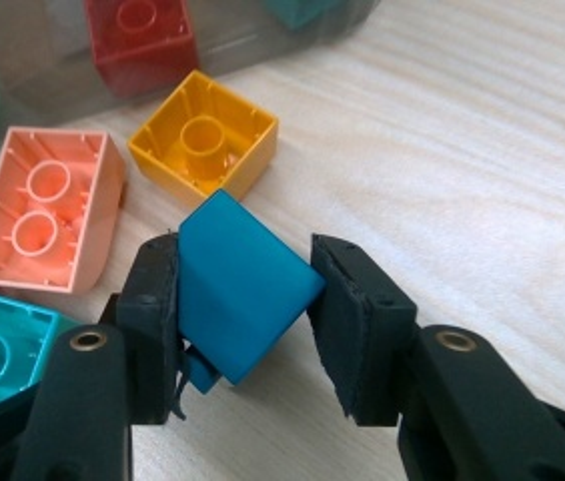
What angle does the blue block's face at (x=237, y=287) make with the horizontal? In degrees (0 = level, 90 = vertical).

7°

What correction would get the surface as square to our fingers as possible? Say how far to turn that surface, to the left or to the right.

turn it right by 14°

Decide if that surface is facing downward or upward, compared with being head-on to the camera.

up

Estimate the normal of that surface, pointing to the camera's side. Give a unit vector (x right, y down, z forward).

(-0.03, -0.24, -0.97)

